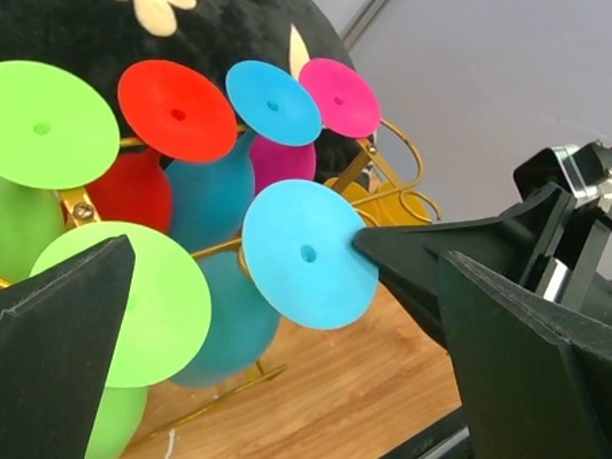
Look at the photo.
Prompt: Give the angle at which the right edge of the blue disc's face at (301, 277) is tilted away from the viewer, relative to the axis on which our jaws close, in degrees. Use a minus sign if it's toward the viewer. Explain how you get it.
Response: Normal (right, down, forward): x=0.49, y=-0.41, z=-0.77
Line between the fingertips: x=1.00, y=0.02, z=0.03
Result: 27

